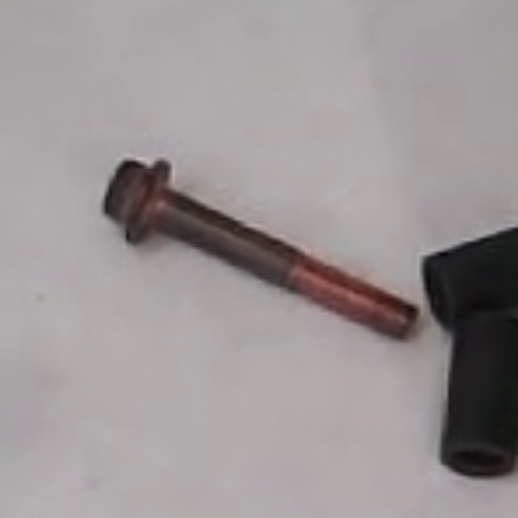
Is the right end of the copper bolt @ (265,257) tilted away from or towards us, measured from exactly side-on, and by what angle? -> towards by 9°
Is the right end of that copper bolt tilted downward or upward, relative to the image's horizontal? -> down
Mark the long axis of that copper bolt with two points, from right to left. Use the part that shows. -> (414,328) and (110,183)
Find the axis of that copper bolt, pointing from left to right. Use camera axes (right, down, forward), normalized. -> (0.90, 0.41, -0.15)
